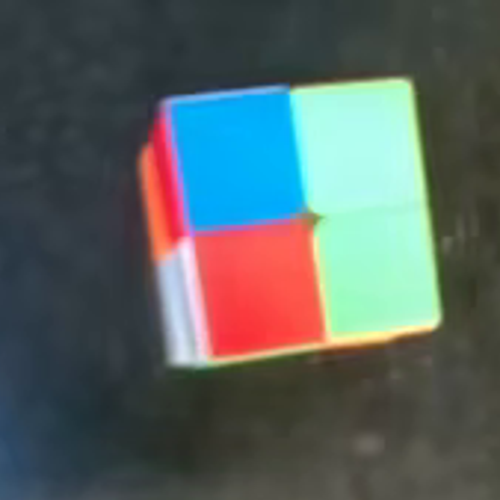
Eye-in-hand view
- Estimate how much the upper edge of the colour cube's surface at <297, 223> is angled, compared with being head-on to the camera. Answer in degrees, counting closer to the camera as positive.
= -11
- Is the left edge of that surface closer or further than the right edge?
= Closer
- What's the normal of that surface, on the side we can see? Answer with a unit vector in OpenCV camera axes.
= [0.19, -0.16, -0.97]
